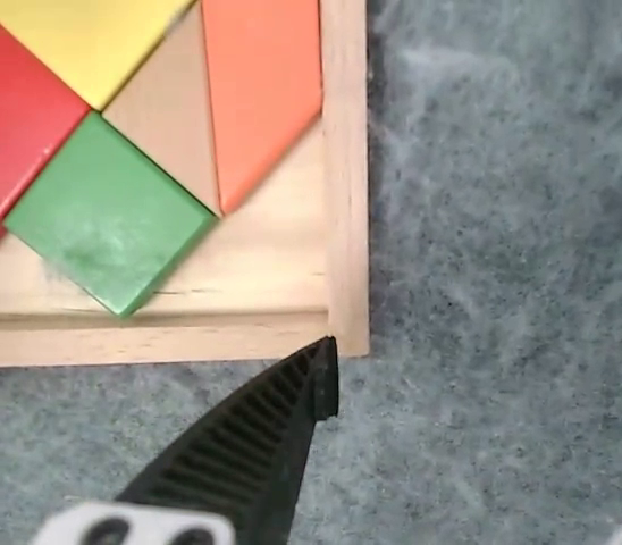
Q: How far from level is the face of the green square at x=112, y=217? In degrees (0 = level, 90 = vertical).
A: 0 degrees
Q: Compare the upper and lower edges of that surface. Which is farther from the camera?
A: Lower
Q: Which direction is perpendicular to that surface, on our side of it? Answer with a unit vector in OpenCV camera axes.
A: [-0.06, 0.23, -0.97]
